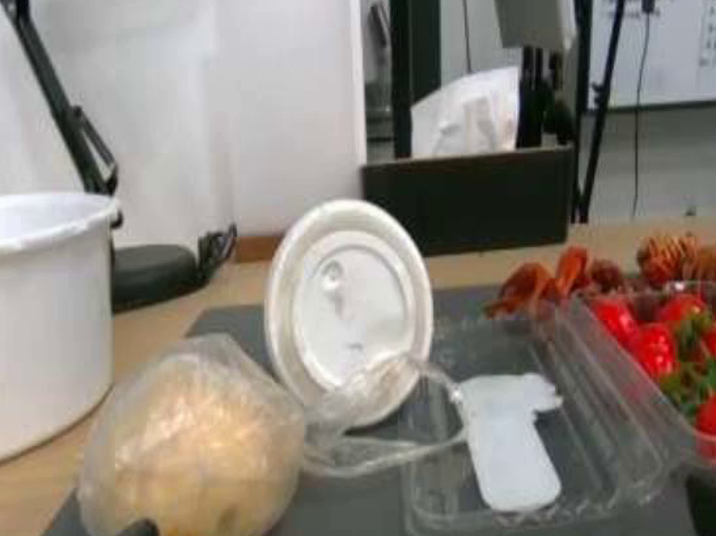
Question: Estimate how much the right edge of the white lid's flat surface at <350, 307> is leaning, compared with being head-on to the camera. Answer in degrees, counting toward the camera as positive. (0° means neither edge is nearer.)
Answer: -10

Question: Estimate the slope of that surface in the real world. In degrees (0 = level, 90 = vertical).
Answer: 70 deg

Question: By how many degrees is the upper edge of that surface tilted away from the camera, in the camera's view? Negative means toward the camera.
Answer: 5

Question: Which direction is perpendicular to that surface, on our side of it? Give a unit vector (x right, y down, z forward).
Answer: x=0.19, y=-0.13, z=-0.97

